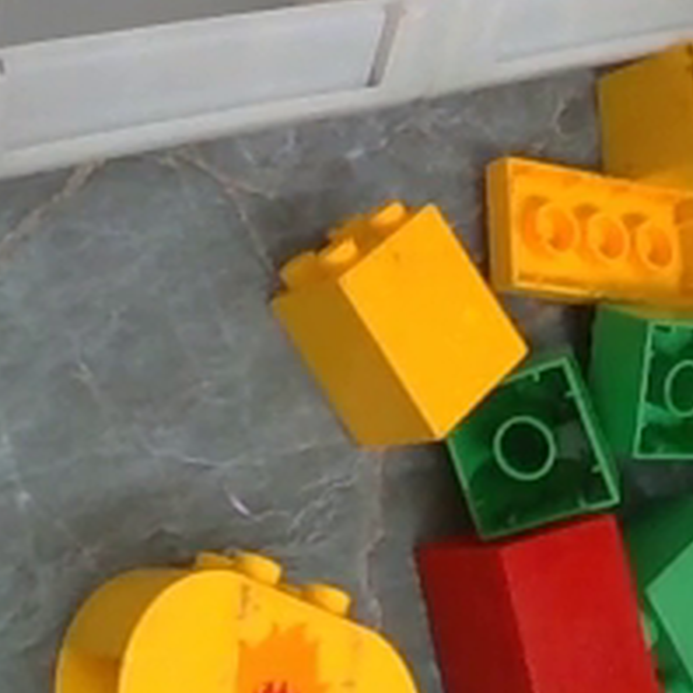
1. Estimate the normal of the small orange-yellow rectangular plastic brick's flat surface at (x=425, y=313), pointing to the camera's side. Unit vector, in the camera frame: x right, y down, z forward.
(0.50, -0.13, -0.86)
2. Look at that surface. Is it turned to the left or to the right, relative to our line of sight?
right
